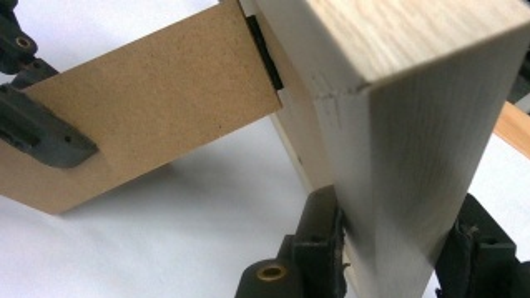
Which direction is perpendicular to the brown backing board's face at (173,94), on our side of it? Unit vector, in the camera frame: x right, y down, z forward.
[-0.05, 0.35, -0.94]
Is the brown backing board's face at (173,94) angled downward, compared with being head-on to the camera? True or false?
true
